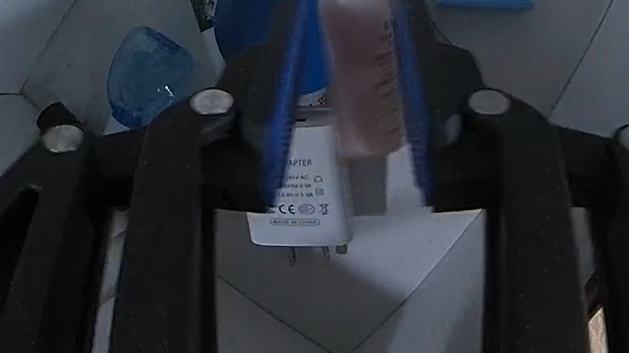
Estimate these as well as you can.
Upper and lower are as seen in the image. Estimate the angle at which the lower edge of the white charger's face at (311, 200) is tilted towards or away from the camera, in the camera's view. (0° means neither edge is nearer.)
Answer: 29° away from the camera.
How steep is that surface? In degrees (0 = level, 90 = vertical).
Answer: 12°.
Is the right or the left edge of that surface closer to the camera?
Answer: The right edge.
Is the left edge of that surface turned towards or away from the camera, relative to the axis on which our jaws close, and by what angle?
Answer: 3° away from the camera.
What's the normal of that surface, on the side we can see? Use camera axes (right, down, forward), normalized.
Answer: (-0.12, 0.43, -0.89)
